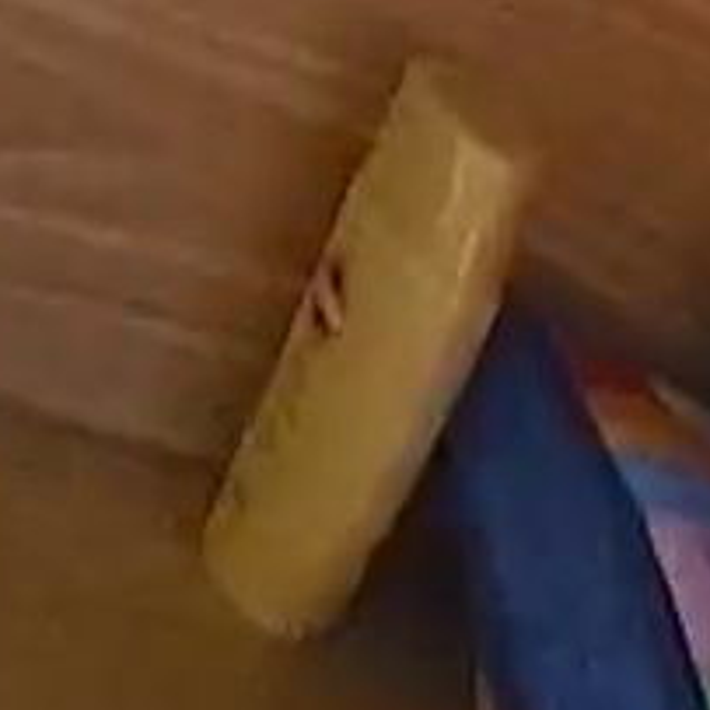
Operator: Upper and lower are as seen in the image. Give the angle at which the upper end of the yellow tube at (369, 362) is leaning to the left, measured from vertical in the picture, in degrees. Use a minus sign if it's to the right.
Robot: -23
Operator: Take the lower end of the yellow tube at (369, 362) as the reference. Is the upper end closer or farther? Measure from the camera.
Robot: closer
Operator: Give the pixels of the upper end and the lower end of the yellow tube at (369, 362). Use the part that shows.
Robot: (474, 93) and (251, 628)
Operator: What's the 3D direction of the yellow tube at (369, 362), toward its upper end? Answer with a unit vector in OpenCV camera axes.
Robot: (0.40, -0.84, -0.36)
